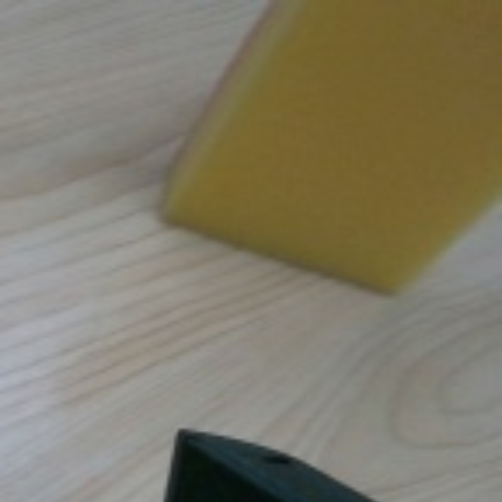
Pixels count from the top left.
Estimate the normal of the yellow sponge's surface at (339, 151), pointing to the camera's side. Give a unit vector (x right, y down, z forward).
x=0.02, y=0.58, z=-0.81
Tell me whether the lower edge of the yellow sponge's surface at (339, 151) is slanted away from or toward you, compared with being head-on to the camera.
away
